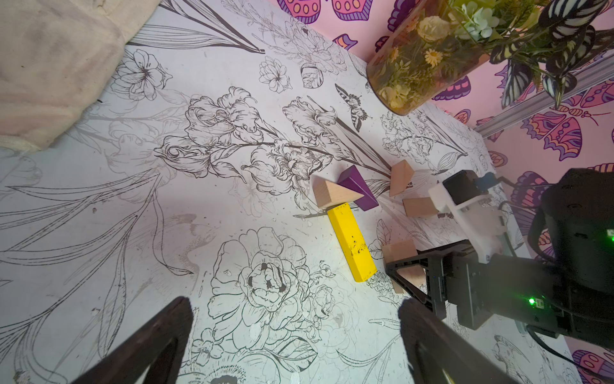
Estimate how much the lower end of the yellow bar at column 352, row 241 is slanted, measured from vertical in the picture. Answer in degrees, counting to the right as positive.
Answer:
23
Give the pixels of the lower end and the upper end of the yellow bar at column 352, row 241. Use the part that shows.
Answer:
column 368, row 279 and column 337, row 206
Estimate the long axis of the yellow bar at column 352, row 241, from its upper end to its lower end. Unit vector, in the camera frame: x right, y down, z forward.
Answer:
(0.40, 0.91, -0.15)
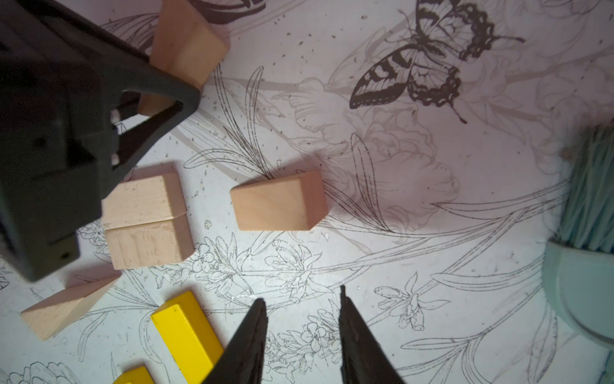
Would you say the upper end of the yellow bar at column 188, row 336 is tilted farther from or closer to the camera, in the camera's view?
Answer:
Closer to the camera.
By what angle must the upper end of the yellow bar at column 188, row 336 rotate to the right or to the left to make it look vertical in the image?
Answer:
Turn it 29 degrees to the right.
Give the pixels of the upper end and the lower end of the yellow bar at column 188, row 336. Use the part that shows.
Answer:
column 168, row 300 and column 209, row 375
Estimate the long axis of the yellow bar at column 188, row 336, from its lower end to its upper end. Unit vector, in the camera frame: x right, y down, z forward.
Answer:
(-0.46, -0.88, -0.09)
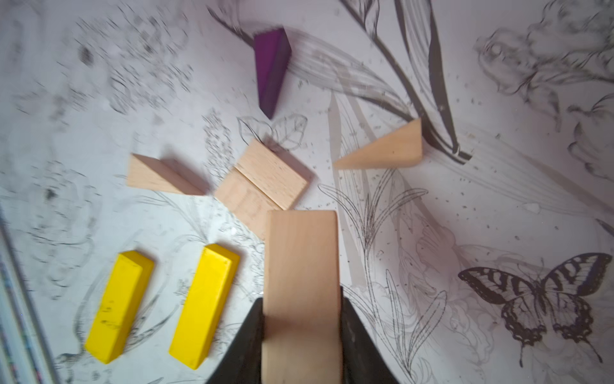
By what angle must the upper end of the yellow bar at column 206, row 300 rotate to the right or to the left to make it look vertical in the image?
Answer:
Turn it 18 degrees to the left.
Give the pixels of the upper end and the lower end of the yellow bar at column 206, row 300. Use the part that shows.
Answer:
column 223, row 246 and column 184, row 368
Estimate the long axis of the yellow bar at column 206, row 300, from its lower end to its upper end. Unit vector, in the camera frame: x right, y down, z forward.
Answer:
(0.33, -0.95, 0.00)
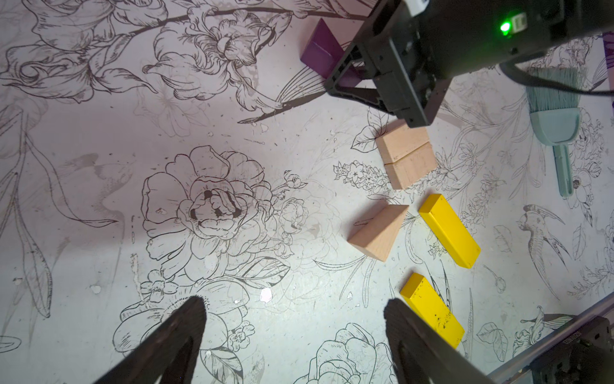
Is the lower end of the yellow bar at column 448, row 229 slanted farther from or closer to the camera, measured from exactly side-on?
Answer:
Farther from the camera.
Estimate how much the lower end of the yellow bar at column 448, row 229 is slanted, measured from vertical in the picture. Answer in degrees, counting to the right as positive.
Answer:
36
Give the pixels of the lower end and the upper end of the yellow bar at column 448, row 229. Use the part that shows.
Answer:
column 475, row 265 and column 425, row 197
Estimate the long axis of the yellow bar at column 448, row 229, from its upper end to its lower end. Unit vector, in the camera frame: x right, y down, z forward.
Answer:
(0.66, 0.72, 0.22)
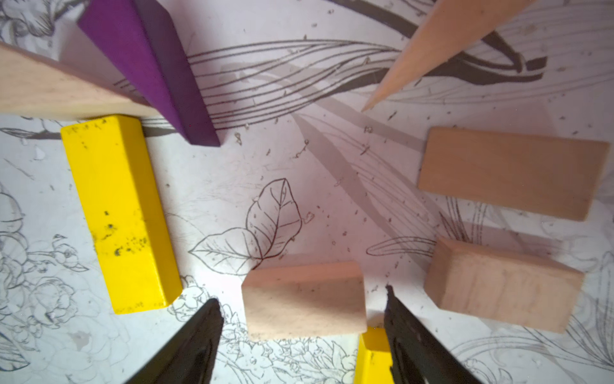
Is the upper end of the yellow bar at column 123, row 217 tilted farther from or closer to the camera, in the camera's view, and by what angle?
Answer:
6 degrees closer to the camera.
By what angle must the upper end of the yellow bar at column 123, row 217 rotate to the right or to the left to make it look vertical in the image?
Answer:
Turn it 14 degrees to the right.
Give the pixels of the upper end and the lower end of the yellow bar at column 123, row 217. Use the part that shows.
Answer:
column 99, row 115 and column 147, row 315
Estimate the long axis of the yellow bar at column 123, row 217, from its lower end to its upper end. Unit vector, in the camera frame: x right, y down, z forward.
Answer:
(-0.15, -0.98, -0.15)
